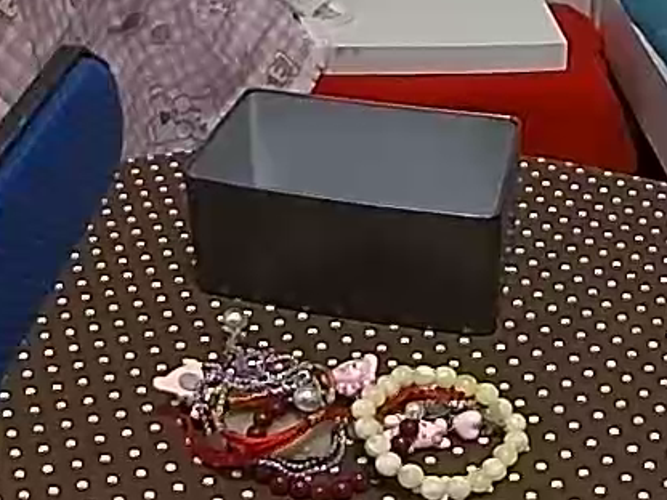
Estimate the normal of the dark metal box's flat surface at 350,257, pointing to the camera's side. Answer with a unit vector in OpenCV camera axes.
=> x=-0.27, y=0.56, z=-0.78
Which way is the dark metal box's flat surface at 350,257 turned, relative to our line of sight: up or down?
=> down
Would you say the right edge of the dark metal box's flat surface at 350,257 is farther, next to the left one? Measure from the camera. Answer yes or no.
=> no
